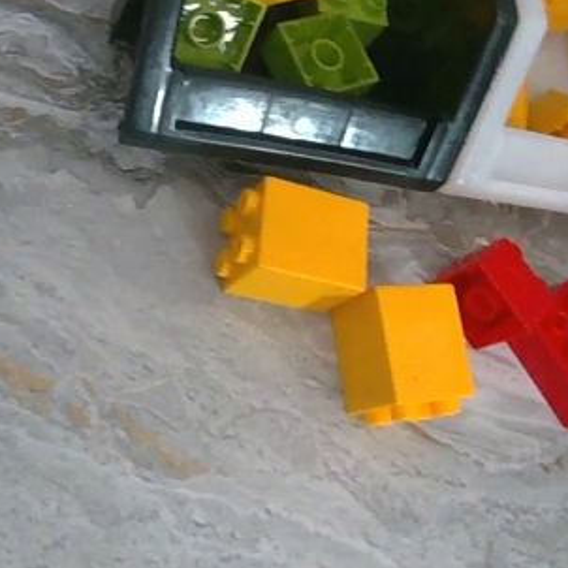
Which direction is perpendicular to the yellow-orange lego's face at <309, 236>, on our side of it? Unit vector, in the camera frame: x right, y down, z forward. [0.41, -0.25, -0.88]
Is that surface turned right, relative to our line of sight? Yes.
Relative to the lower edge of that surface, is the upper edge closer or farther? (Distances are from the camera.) Farther.
